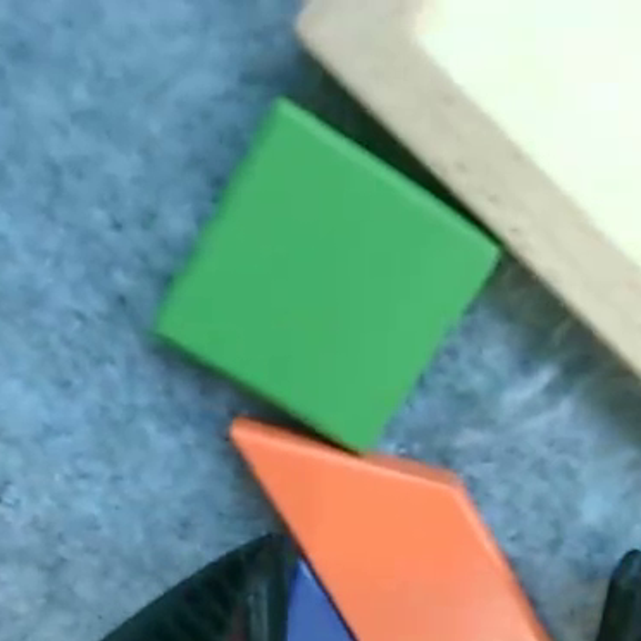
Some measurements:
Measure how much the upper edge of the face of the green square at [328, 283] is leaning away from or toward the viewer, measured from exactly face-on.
toward by 6°
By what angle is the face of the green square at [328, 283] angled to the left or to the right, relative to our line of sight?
left by 2°
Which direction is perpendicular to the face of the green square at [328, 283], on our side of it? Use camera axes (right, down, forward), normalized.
x=-0.04, y=0.15, z=-0.99
